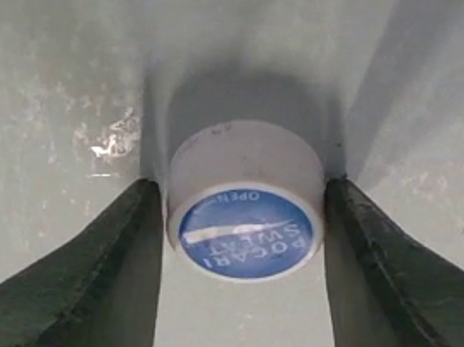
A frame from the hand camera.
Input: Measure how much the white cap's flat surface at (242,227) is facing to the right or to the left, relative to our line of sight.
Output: 3° left
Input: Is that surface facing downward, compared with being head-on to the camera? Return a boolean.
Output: True
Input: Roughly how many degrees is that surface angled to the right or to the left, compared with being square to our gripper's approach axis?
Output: 2° left
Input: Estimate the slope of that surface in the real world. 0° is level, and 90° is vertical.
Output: 4°
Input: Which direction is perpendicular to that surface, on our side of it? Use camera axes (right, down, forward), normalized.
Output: (-0.05, 0.64, -0.76)
